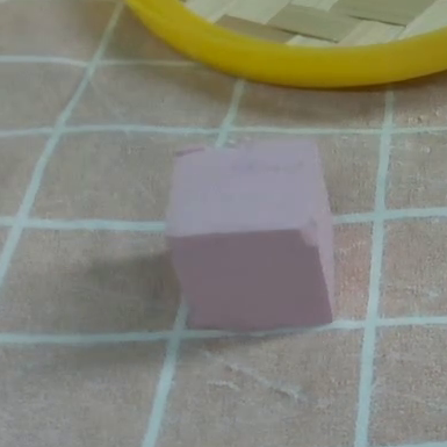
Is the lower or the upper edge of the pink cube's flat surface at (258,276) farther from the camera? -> the lower edge
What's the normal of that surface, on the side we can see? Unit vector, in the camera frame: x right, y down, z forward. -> x=-0.12, y=0.67, z=-0.73
